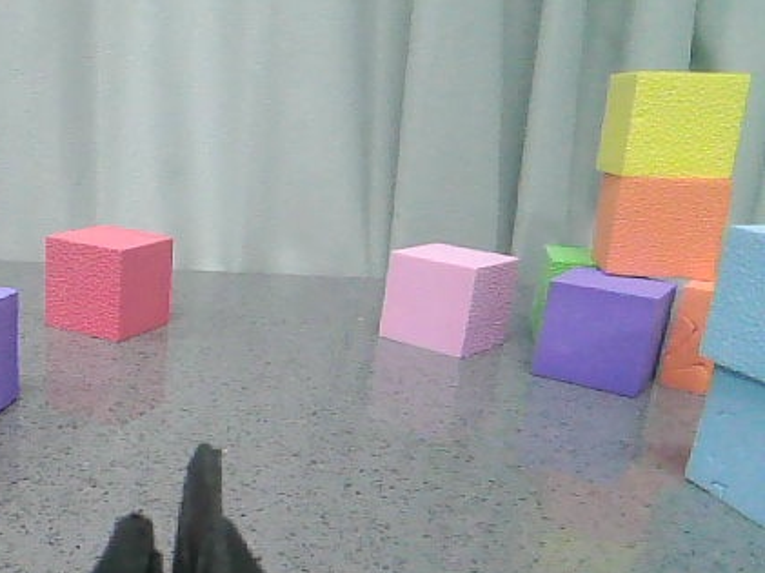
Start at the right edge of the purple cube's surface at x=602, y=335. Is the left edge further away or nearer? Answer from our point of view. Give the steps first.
Normal (right, down, forward): (-0.41, 0.17, -0.90)
Result: Further away.
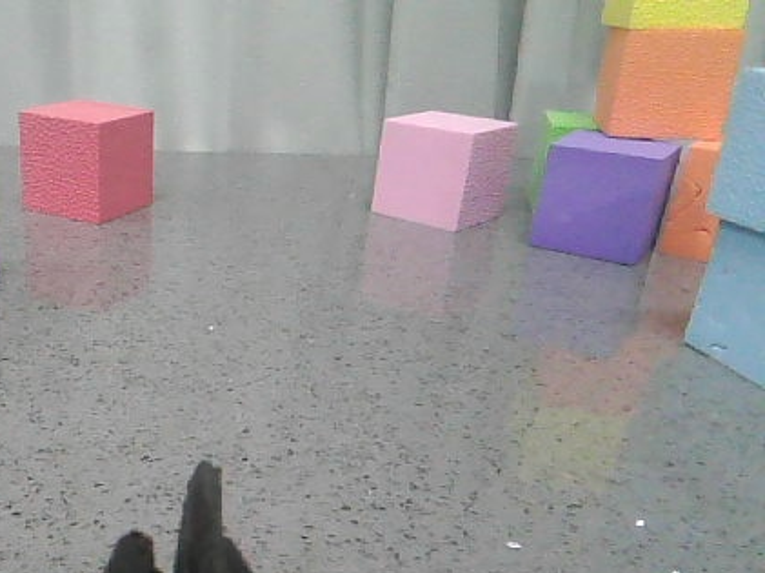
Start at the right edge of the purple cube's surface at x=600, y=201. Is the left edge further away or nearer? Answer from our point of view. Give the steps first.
Normal (right, down, forward): (-0.40, 0.26, -0.88)
Result: Further away.
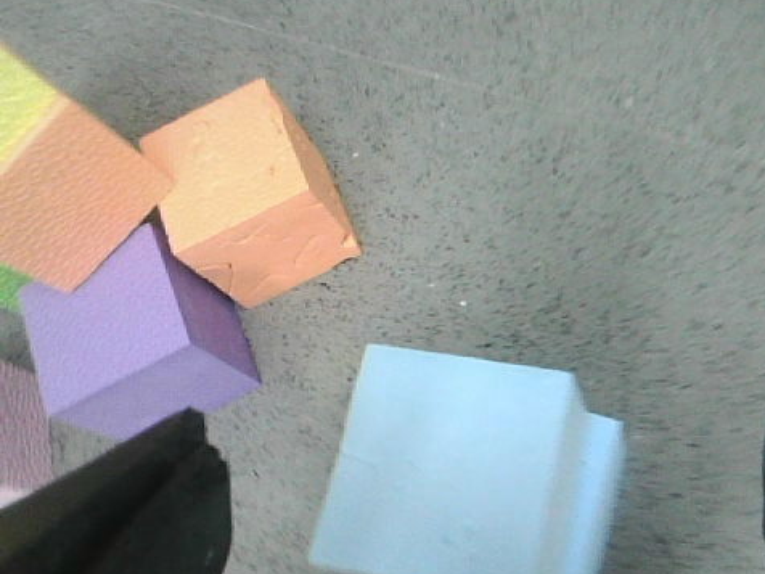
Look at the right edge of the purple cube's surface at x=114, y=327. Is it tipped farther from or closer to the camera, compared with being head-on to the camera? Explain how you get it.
Normal (right, down, forward): (-0.31, -0.36, -0.88)
Result: Closer.
